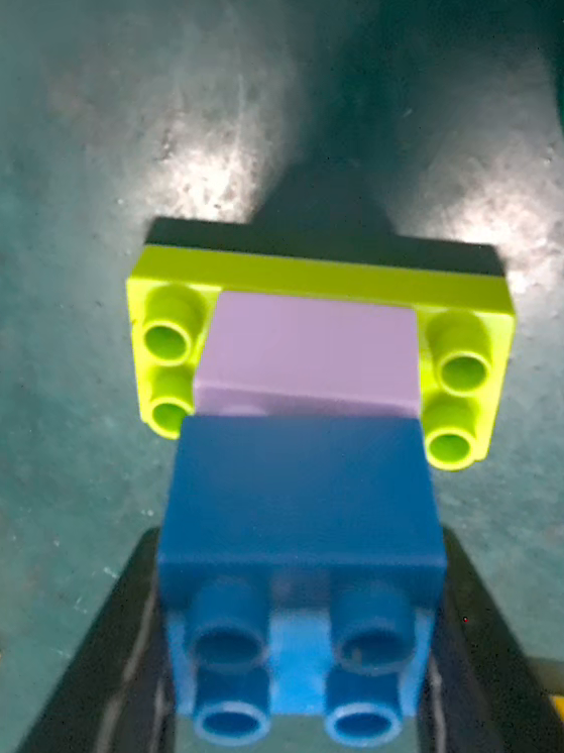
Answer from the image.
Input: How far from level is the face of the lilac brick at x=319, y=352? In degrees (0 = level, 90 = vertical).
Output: 89 degrees
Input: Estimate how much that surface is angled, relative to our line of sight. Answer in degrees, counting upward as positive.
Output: 47
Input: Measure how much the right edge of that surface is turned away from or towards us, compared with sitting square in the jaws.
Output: 1 degree away from us
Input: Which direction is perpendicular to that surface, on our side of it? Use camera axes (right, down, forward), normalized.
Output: x=0.02, y=-0.71, z=-0.70
